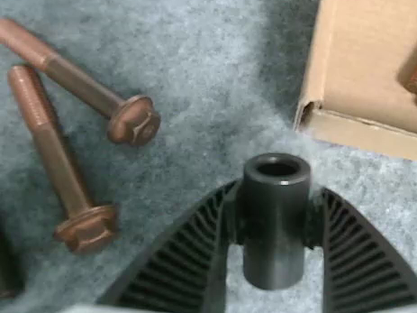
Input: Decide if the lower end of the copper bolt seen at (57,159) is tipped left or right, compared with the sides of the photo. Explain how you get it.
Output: Ends: lower (96,249); upper (17,65)
Result: right
